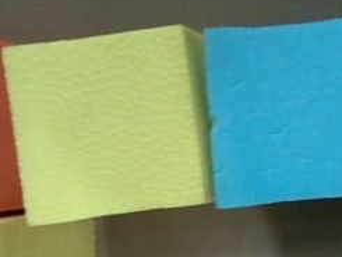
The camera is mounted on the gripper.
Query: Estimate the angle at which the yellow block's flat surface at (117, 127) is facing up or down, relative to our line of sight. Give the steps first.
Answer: Normal (right, down, forward): (-0.44, -0.04, -0.90)
Result: Up by 3°
